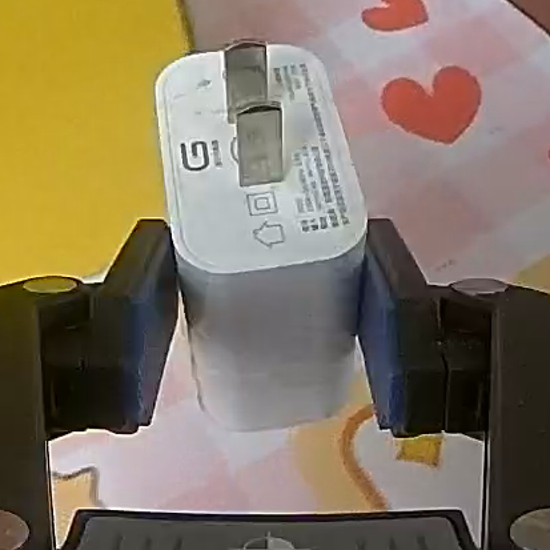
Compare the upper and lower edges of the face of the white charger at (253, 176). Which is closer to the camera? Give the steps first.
Normal (right, down, forward): x=-0.02, y=-0.54, z=-0.84
Result: lower

